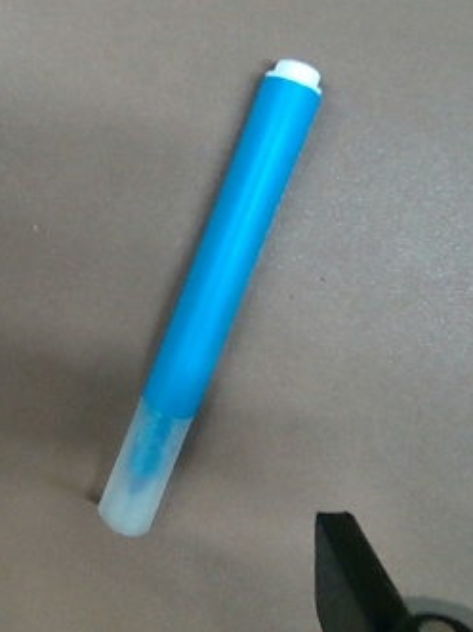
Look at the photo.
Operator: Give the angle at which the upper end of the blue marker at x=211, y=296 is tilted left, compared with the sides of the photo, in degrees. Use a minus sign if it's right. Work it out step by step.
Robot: Ends: upper x=301, y=62; lower x=120, y=533
Result: -21
